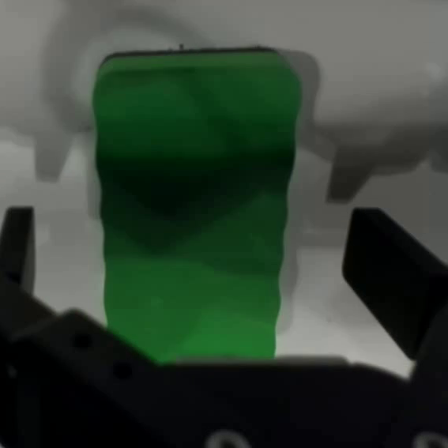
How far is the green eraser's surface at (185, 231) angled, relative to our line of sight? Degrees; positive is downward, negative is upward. 33
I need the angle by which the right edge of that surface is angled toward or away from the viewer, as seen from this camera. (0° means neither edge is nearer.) 5 deg away from the viewer.
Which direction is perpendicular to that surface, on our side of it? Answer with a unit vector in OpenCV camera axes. [0.13, 0.53, -0.83]
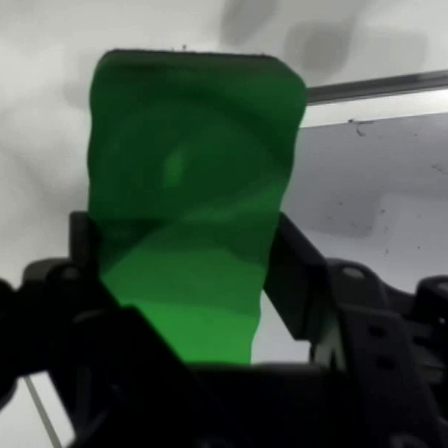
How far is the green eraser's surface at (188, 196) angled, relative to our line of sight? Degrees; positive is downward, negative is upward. 18
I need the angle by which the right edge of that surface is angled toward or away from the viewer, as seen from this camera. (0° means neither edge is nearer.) 6 deg away from the viewer.
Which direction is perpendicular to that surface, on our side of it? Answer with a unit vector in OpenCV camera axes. [0.15, 0.36, -0.92]
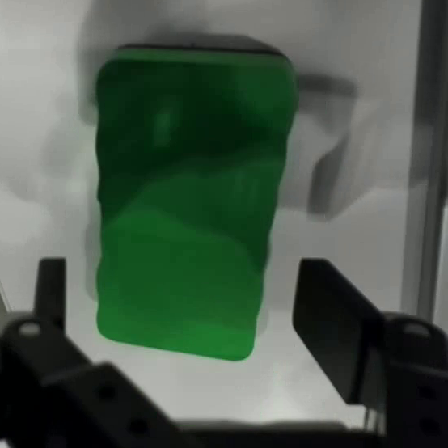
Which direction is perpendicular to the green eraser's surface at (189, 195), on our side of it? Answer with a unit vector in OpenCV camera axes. [-0.06, 0.47, -0.88]
